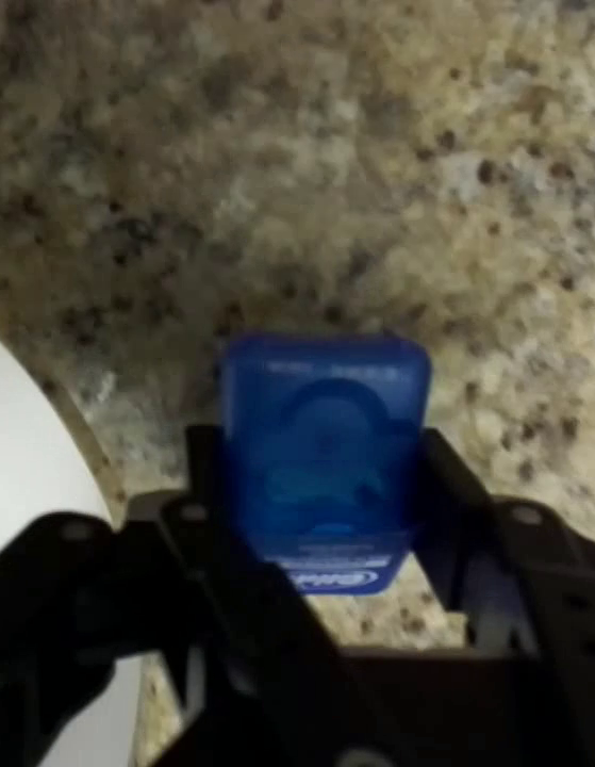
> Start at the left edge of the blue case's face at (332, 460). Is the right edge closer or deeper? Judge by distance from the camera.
Deeper.
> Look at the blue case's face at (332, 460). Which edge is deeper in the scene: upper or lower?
Lower.
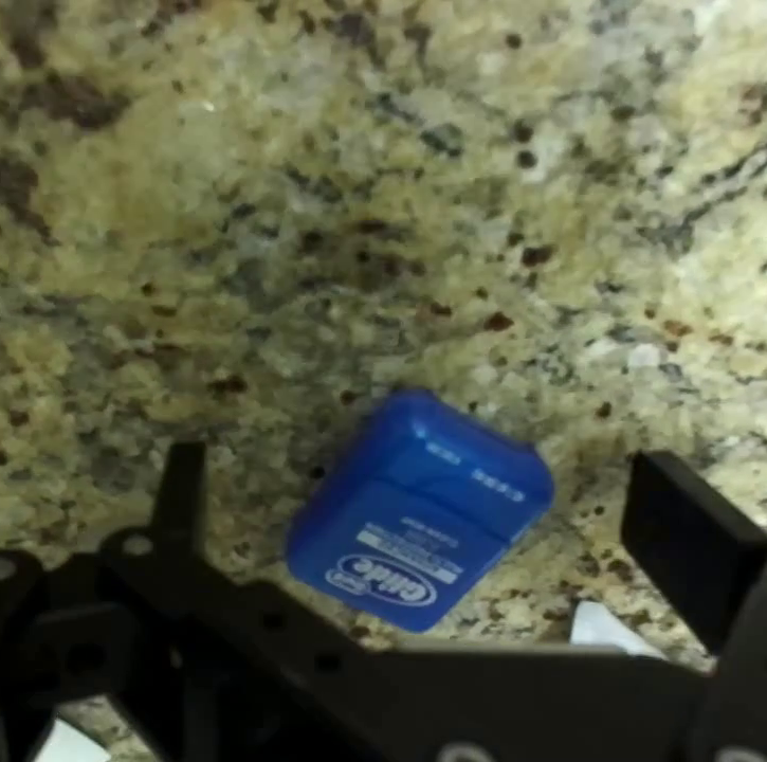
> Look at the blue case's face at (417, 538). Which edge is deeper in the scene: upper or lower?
Lower.
